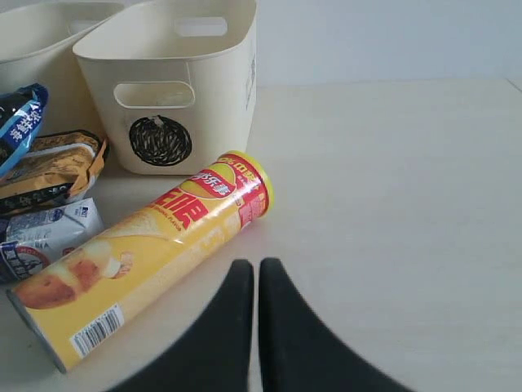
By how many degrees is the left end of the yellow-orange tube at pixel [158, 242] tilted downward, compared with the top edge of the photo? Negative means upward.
37
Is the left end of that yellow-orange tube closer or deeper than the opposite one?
Closer
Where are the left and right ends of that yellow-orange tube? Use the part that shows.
[35, 336] and [259, 164]
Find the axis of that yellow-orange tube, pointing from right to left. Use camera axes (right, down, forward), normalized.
[-0.62, 0.53, -0.58]
